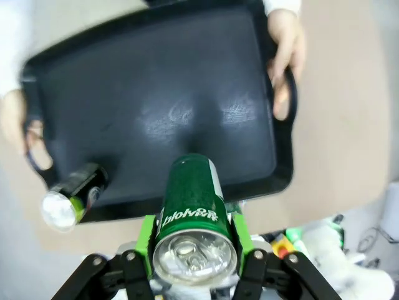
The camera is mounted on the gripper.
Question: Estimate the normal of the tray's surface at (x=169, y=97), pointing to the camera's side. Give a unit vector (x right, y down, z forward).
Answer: [-0.01, 0.22, -0.98]

